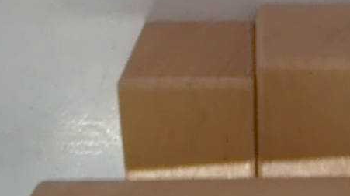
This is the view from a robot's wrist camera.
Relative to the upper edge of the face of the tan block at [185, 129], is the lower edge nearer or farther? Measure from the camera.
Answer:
Farther.
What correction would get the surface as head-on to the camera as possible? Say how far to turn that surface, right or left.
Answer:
Turn it 8° right.
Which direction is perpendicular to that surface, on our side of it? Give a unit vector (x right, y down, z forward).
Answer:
x=-0.14, y=0.50, z=-0.86
